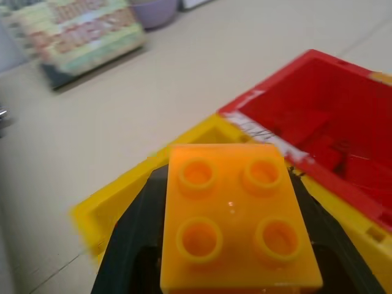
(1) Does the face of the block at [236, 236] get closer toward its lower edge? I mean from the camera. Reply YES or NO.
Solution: YES
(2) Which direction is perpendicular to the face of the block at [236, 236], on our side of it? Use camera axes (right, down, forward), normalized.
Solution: x=0.02, y=-0.54, z=-0.84
